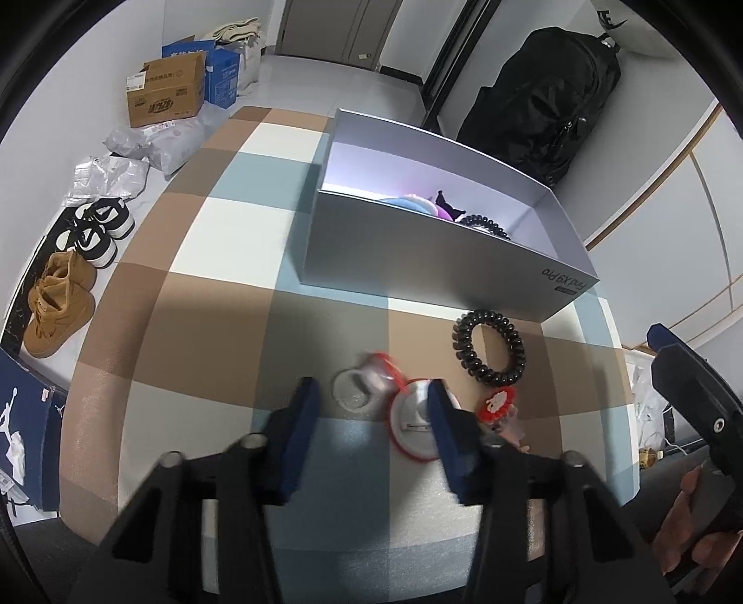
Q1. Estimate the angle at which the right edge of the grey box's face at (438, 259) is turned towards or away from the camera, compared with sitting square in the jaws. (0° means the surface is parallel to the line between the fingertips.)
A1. 0°.

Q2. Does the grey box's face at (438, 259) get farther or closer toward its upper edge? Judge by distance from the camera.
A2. Closer.

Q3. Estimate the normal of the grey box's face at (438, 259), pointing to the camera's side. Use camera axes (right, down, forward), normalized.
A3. (0.01, 0.85, -0.53)

